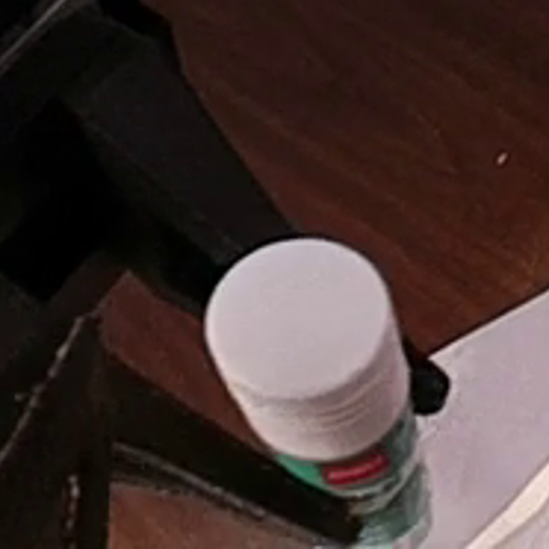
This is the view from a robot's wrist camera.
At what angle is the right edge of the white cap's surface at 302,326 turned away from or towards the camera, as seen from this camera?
13 degrees towards
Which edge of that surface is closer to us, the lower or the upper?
Lower
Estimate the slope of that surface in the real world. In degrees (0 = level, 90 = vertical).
16 degrees
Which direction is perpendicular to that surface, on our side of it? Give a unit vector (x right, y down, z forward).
(-0.23, -0.38, -0.90)
